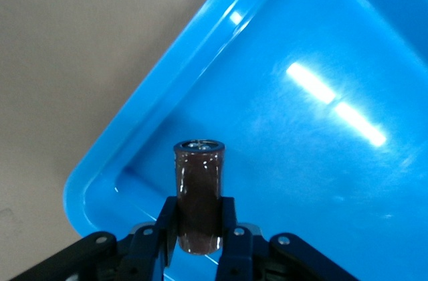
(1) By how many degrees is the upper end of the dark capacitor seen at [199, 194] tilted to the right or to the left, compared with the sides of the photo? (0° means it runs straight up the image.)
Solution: 0 deg
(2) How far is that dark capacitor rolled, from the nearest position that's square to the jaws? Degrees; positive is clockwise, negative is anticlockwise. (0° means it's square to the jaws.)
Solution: 2
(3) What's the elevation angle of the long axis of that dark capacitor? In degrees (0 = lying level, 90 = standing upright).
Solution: 3 deg
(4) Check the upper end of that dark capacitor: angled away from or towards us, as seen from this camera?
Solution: Towards
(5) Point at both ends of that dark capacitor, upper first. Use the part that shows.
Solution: [199, 140] and [199, 254]
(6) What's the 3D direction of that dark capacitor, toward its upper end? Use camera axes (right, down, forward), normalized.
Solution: [0.01, -0.96, -0.26]
